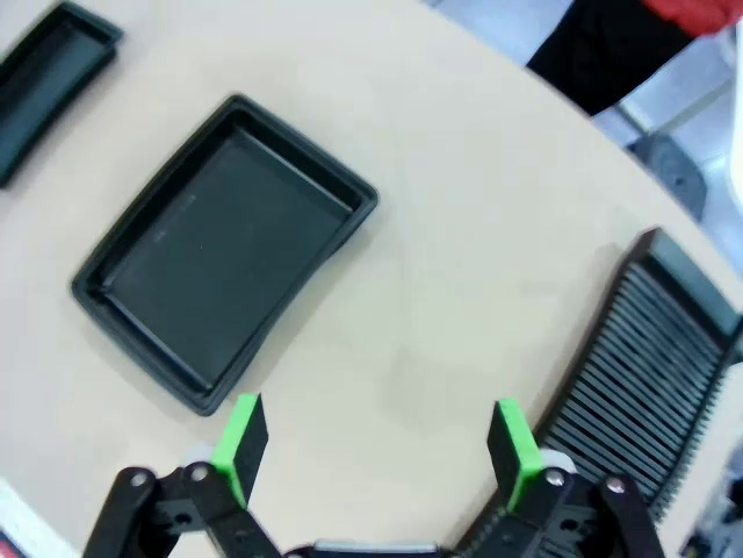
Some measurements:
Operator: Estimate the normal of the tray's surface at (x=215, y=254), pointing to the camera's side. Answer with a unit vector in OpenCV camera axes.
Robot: [0.14, -0.16, -0.98]
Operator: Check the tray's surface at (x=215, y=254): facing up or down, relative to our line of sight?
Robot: up
